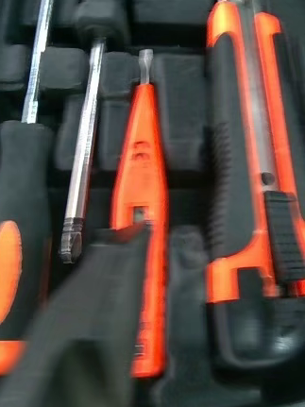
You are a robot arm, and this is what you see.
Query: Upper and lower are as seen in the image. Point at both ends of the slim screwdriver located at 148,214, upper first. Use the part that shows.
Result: 136,50 and 160,375
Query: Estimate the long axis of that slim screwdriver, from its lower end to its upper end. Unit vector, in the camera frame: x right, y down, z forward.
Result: [-0.07, -0.92, 0.37]
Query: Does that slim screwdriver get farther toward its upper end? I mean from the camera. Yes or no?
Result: yes
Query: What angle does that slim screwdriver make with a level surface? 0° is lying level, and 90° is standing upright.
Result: 1°
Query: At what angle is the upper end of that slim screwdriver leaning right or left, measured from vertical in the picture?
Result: 4° left
